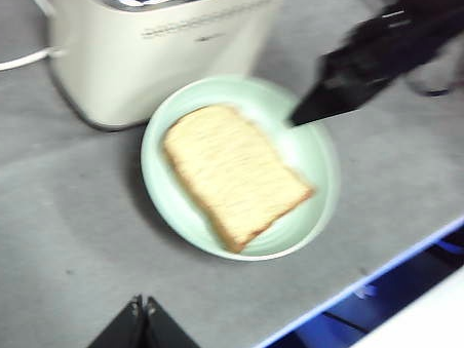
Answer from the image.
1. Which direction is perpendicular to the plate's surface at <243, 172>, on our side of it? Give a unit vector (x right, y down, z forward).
[0.27, -0.53, -0.80]
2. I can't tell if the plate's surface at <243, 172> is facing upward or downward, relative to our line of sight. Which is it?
Up.
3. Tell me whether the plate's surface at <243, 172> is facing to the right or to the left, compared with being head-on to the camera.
Right.
